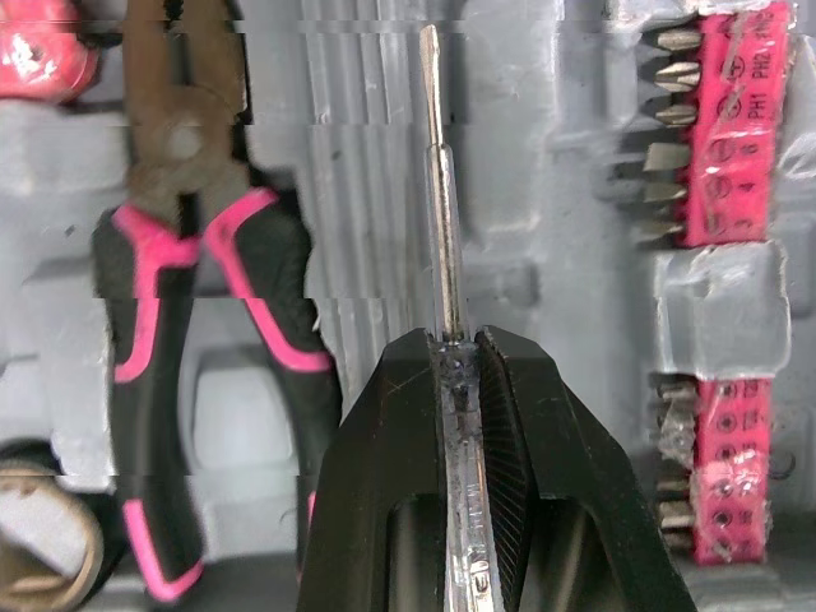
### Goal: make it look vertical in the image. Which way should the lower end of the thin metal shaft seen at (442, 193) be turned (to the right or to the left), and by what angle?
turn it 5° left

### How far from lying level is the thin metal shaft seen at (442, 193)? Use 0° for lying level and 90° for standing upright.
6°

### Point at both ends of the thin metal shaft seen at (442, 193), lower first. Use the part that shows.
(454, 342) and (428, 26)

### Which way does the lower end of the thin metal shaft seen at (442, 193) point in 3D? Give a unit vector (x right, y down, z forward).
x=0.09, y=0.99, z=0.06

